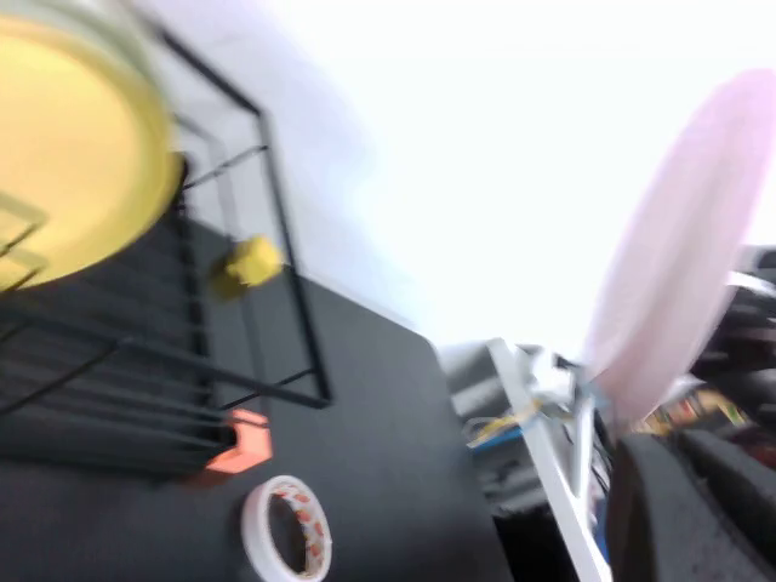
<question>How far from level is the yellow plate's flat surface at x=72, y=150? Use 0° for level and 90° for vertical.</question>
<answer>88 deg.</answer>
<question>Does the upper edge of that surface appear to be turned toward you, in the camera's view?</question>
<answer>Yes.</answer>
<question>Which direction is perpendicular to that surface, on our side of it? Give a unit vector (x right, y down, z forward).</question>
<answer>x=0.32, y=0.81, z=-0.50</answer>
